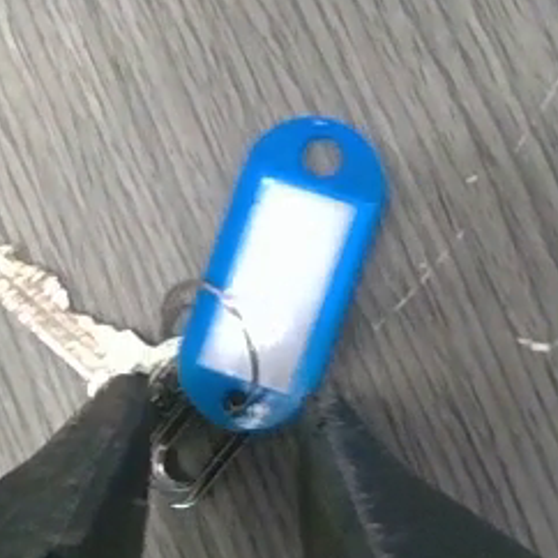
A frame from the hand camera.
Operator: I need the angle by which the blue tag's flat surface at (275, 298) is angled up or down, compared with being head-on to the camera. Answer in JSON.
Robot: {"direction": "none", "degrees": 0}
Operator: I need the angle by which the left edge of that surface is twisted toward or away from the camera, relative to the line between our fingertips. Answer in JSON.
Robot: {"direction": "away", "degrees": 9}
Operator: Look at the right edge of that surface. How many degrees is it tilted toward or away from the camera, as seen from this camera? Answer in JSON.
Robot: {"direction": "toward", "degrees": 7}
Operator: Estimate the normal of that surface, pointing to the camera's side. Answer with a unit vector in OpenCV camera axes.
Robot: (-0.12, -0.02, -0.99)
